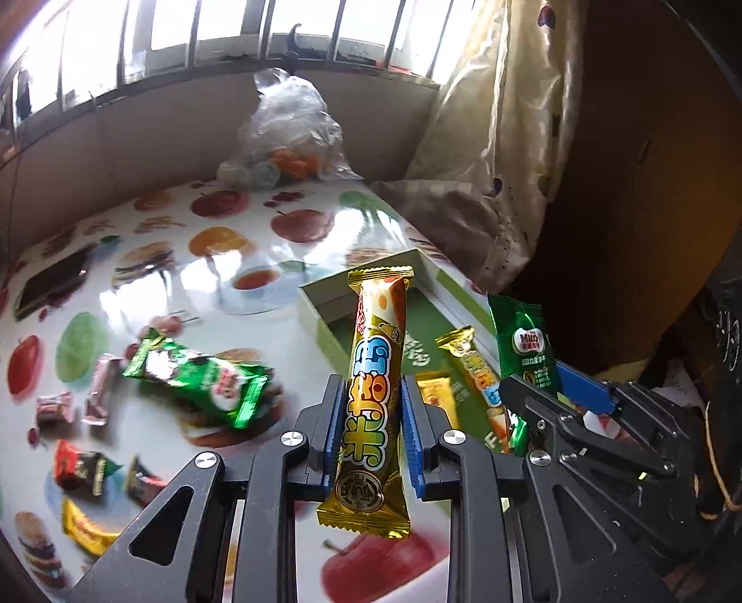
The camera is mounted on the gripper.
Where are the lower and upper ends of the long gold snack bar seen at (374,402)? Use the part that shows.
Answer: (362,538) and (384,263)
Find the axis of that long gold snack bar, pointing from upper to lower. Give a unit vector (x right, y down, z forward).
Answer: x=-0.08, y=0.80, z=-0.60
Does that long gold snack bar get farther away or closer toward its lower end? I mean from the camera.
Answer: closer
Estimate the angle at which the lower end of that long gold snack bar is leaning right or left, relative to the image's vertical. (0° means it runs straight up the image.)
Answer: left by 5°
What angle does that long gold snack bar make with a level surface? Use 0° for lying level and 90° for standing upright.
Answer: 7°
